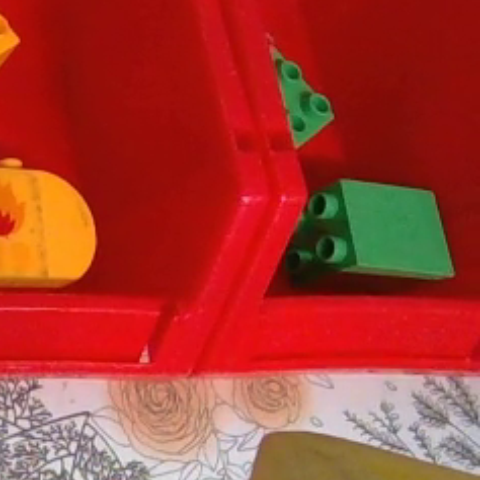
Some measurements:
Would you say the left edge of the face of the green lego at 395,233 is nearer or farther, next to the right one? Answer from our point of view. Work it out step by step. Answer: Normal (right, down, forward): [0.57, -0.30, -0.76]
Result: Nearer.
